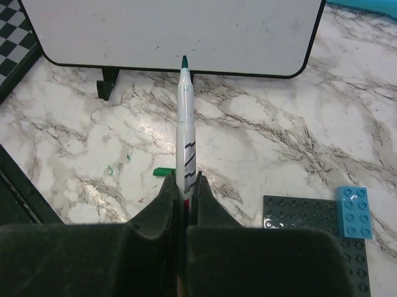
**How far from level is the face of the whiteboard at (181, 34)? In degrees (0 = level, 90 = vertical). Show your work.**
Normal (right, down, forward): x=-0.12, y=0.73, z=-0.67
Up: x=-0.14, y=-0.33, z=-0.93
Result: 67 degrees

